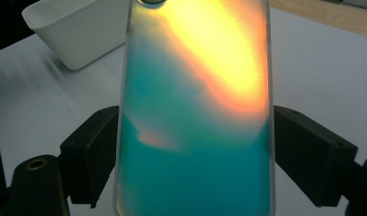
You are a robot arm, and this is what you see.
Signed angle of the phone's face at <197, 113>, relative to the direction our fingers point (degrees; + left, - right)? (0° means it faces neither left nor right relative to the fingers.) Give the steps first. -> Normal (right, down, forward): [0.02, -0.17, -0.99]
Fingers: [-0.04, -0.31, 0.95]
Result: 2
